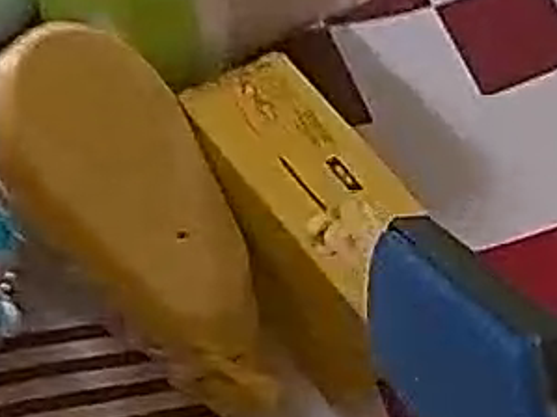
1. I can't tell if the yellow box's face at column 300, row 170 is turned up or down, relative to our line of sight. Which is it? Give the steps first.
Normal (right, down, forward): (0.23, -0.55, -0.80)
Result: up
